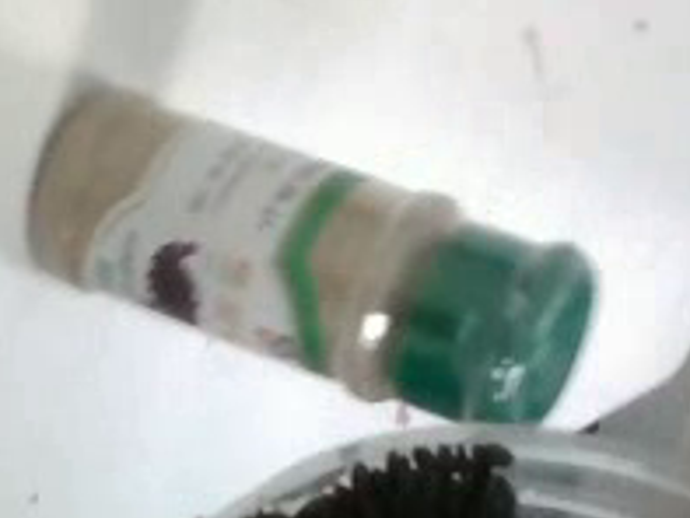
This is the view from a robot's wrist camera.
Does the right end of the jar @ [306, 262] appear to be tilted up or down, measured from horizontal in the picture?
down

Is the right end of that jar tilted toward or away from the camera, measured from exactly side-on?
toward

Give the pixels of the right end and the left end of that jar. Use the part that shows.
[575, 358] and [40, 165]

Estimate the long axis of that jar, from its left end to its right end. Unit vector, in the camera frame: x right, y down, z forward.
(0.87, 0.32, -0.39)

